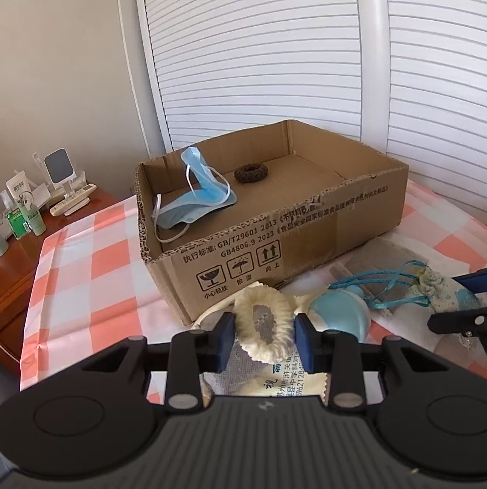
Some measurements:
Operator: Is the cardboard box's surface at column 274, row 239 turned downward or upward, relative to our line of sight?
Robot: Downward
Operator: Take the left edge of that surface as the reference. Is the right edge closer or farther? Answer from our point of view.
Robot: Farther
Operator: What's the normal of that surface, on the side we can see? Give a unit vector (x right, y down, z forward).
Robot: [0.39, 0.52, -0.76]
